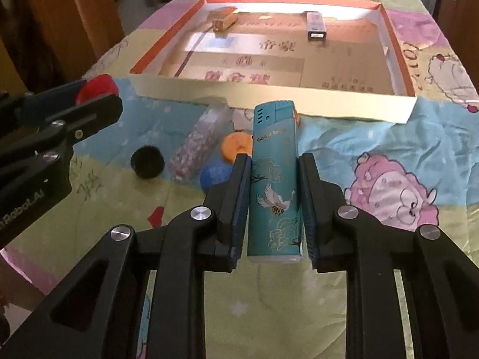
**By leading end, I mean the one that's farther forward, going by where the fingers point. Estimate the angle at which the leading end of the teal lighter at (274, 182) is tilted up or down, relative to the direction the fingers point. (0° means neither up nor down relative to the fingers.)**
33 degrees up.

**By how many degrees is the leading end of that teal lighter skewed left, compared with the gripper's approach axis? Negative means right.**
1

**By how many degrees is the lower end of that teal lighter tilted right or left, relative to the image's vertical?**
1 degree right.

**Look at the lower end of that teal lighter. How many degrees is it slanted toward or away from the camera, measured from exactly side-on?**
26 degrees toward.

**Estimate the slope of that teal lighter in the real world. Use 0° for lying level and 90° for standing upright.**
7 degrees.

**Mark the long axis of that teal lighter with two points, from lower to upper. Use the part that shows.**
(276, 262) and (273, 100)

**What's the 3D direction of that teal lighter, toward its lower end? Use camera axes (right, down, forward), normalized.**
[-0.06, 0.91, -0.40]

